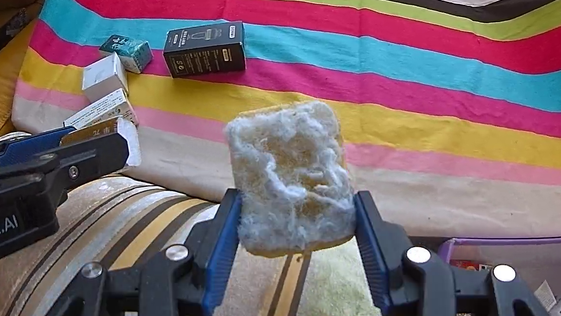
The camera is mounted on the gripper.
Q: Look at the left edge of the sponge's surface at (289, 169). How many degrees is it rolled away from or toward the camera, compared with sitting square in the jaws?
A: 0 deg
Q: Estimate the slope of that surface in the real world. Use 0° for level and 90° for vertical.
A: 11 deg
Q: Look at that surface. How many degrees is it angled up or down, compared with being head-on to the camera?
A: Up by 16 deg
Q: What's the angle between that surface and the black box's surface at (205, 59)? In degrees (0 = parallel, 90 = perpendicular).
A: 78 deg
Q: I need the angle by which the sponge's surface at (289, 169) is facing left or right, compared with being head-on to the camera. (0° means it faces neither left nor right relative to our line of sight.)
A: Left by 1 deg
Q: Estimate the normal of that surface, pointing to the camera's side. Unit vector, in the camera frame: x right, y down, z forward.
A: x=-0.05, y=-0.31, z=-0.95
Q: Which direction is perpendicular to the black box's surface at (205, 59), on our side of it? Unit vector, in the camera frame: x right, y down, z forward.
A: x=0.10, y=0.86, z=-0.51
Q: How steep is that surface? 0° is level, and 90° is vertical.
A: 89 deg
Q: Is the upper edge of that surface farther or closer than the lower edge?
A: Closer
